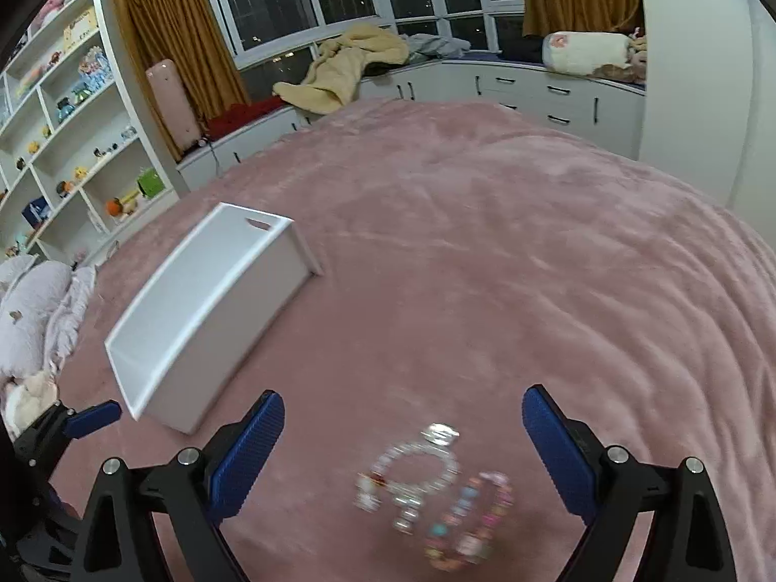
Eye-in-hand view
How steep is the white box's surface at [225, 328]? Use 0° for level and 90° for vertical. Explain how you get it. Normal (right, down, forward): x=0.84, y=0.38, z=-0.38
Up: x=-0.26, y=-0.64, z=-0.72
Result: 79°
